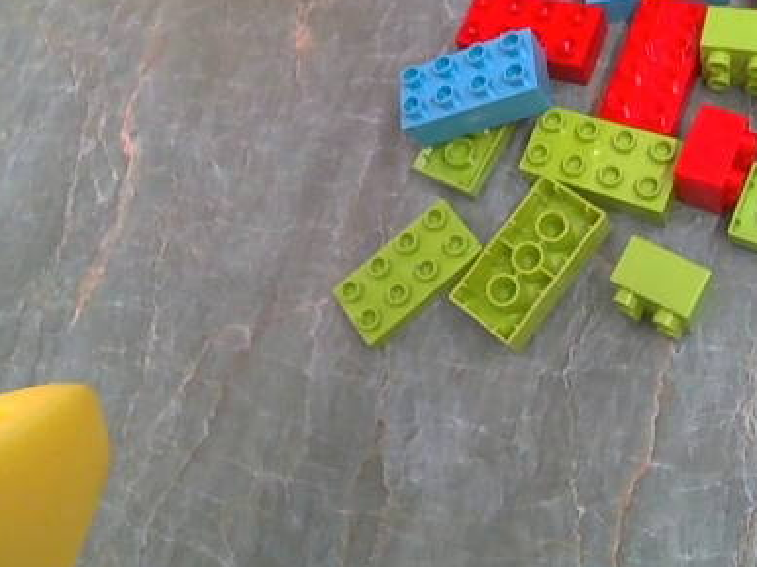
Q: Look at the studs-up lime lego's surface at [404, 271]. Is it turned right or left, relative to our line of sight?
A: left
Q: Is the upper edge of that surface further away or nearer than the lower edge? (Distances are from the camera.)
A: further away
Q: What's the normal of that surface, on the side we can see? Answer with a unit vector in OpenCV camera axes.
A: [-0.41, -0.24, -0.88]
